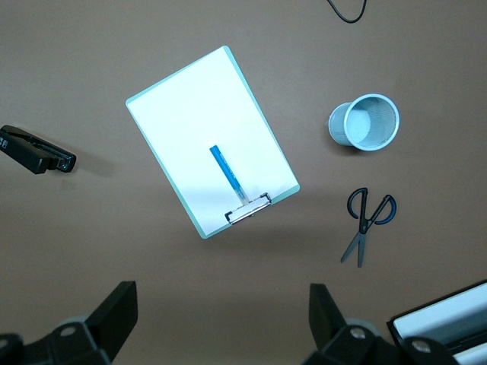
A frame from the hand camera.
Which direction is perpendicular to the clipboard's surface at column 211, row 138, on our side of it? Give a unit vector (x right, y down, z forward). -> x=-0.01, y=0.13, z=-0.99
